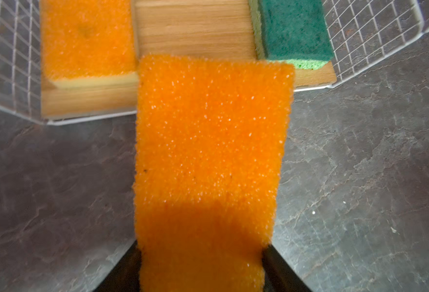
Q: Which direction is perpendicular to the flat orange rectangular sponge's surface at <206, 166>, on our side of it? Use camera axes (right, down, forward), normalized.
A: (0.08, 0.07, -0.99)
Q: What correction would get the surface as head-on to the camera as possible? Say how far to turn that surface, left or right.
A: turn it 2 degrees left
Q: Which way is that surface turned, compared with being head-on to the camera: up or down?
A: down
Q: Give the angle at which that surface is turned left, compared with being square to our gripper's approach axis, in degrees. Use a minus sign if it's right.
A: 1
